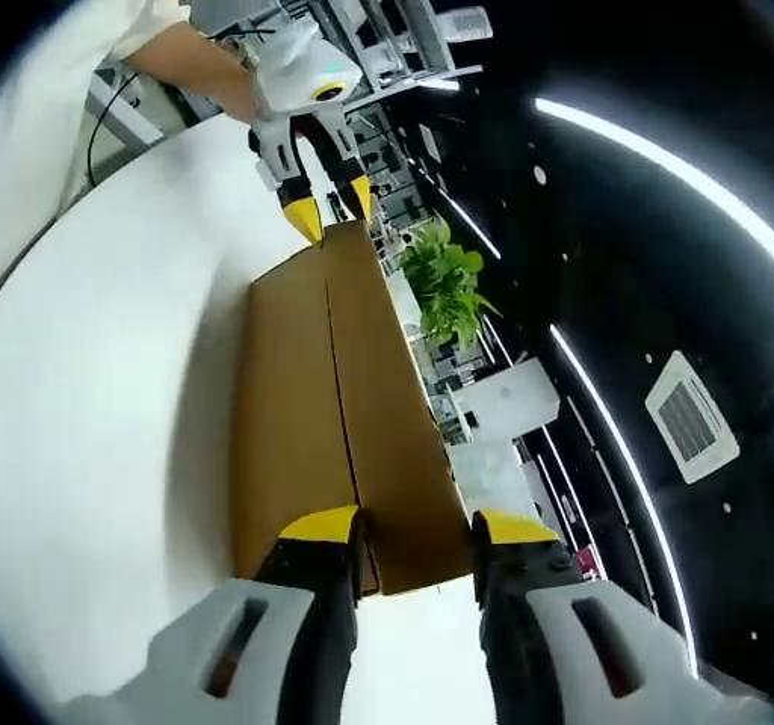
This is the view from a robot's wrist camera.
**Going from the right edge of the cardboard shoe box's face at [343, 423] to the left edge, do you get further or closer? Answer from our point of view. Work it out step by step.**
Normal (right, down, forward): (-0.46, -0.51, -0.73)
Result: further

